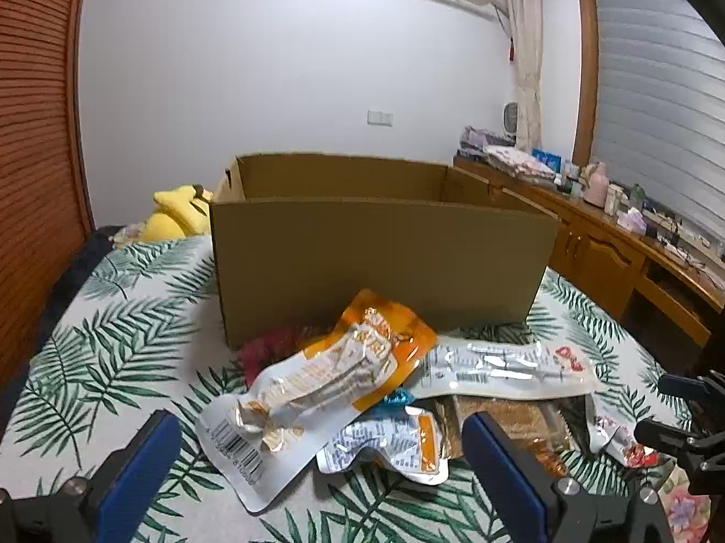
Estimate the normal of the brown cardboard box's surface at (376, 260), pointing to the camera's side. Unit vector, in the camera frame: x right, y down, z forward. (0.28, 0.50, -0.82)
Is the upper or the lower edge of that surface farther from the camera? the lower edge
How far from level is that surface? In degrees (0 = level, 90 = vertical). 87°
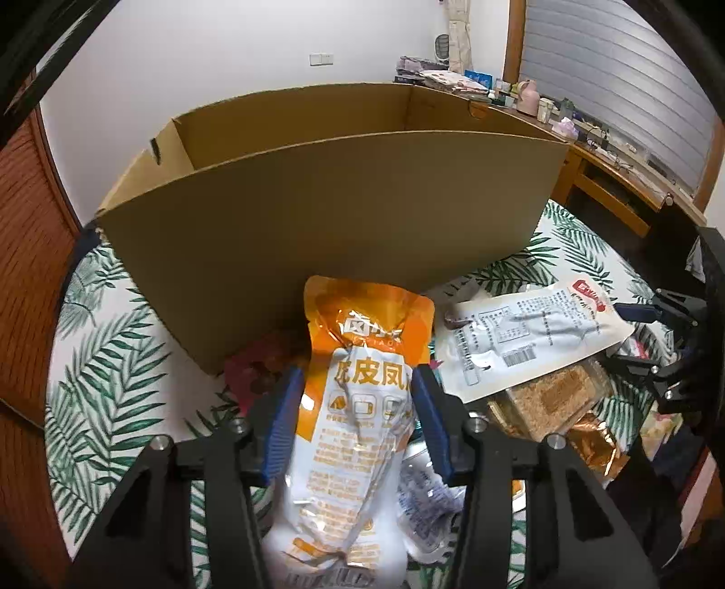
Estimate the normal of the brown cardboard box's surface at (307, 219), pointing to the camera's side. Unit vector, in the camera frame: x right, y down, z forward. (0.46, 0.71, -0.54)
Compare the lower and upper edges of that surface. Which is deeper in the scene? the lower edge
